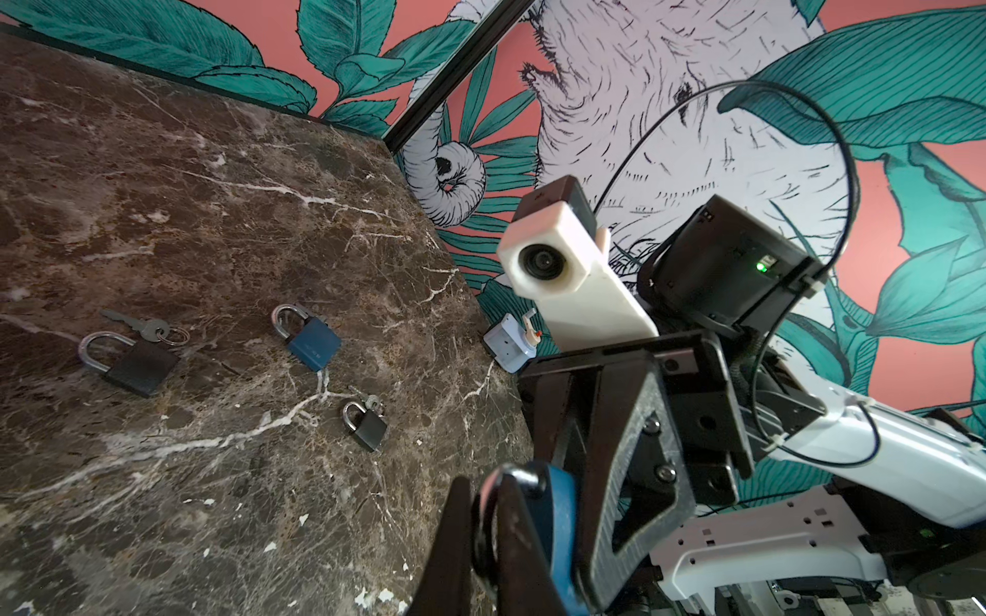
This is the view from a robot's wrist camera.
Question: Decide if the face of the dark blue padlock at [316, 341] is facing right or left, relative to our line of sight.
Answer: right

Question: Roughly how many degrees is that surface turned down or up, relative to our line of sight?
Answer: up by 27°

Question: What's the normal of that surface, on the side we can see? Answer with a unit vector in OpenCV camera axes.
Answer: [0.76, -0.47, -0.46]

